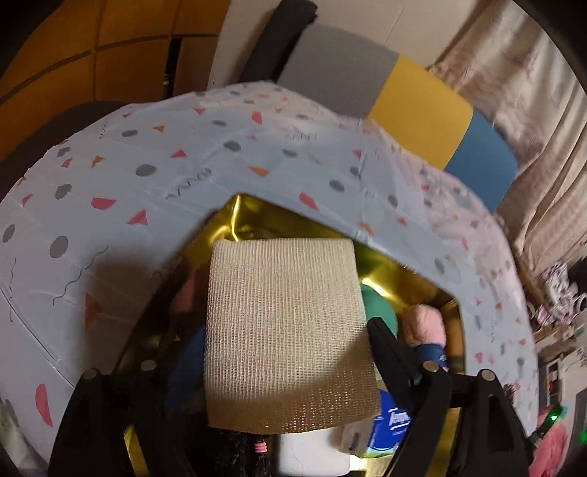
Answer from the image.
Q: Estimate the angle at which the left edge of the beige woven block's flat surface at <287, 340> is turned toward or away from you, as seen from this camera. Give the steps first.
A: Normal (right, down, forward): [0.07, -0.60, -0.80]
Result: 3 degrees toward me
